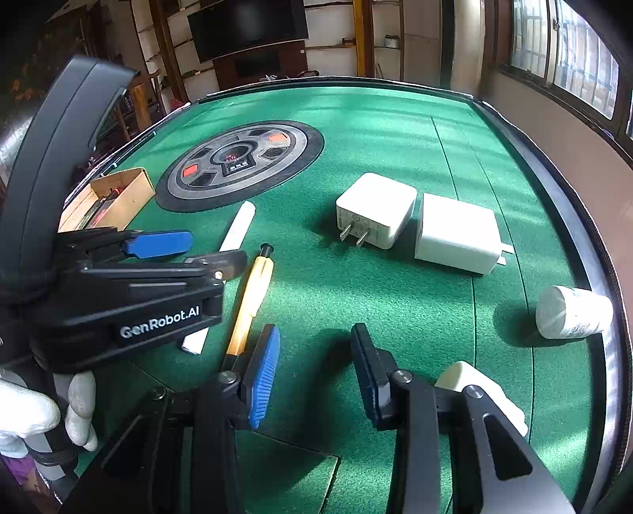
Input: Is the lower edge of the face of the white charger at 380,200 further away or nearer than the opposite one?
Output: Nearer.
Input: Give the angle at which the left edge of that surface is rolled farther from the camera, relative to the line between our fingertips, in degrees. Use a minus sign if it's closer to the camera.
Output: 7
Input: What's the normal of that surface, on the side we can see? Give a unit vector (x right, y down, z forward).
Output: x=-0.12, y=-0.61, z=-0.78
